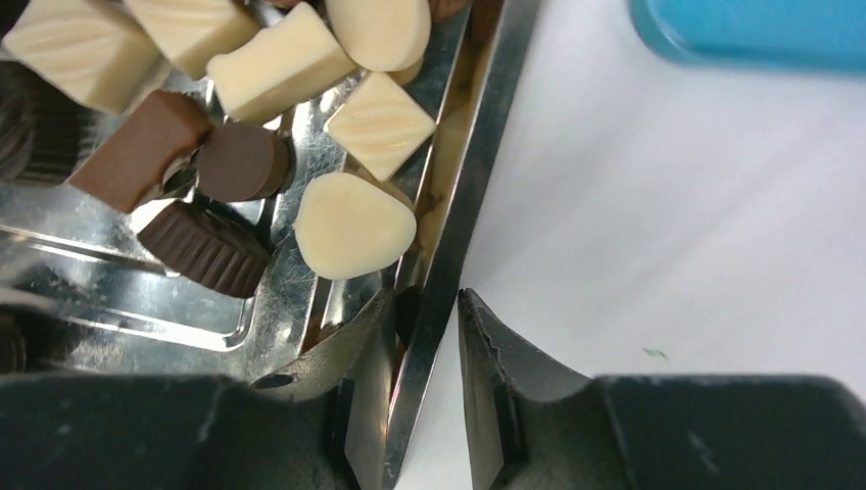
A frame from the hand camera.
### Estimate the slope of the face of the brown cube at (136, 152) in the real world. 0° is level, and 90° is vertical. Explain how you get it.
Normal (right, down, forward): (0.00, 0.13, -0.99)
Up: (0.08, 0.22, -0.97)
Result: 7 deg

